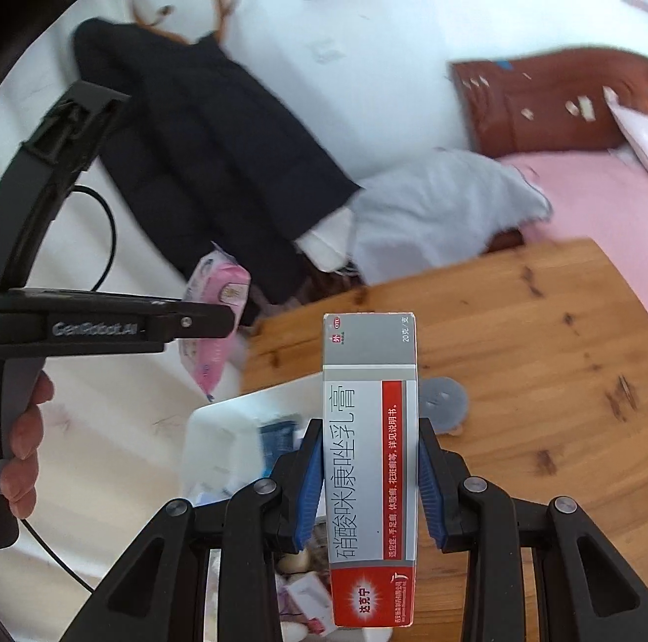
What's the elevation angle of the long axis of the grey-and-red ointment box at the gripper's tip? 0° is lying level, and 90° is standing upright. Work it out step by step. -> Ends: upper (369,312); lower (374,627)
Axis, lower to upper (right, down, forward): (0.03, -0.95, 0.30)
Up: (-0.44, -0.61, -0.65)
Result: 22 deg
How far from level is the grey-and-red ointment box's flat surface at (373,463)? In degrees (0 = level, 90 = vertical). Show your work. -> Normal (right, down, forward): (-0.13, -0.30, -0.94)
Up: (-0.44, -0.61, -0.65)
Result: 31 deg
